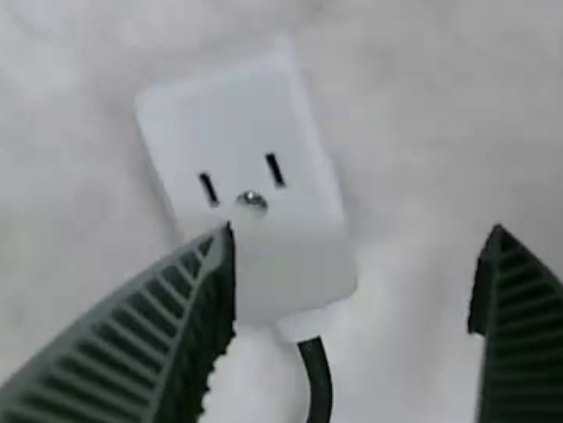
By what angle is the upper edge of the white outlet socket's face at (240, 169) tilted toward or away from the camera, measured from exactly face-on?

toward the camera by 25°

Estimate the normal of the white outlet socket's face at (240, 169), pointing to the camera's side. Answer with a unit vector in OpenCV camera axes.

x=0.02, y=0.48, z=-0.88

